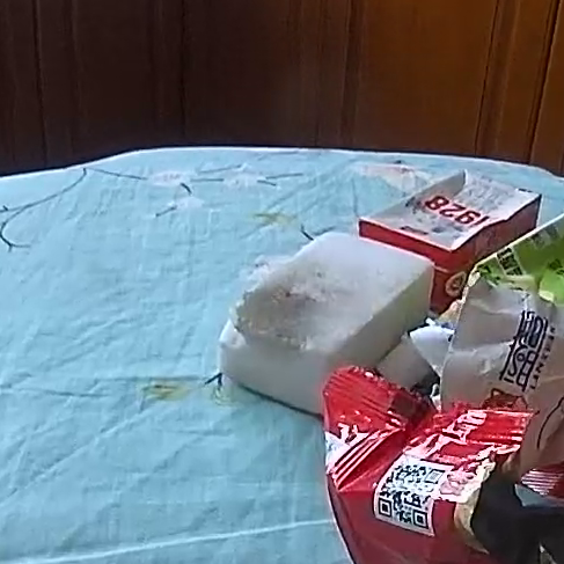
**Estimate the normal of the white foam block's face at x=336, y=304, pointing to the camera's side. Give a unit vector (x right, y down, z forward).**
(-0.03, -0.87, -0.48)

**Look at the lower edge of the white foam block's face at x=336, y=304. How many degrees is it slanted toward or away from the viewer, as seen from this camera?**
59 deg toward the viewer

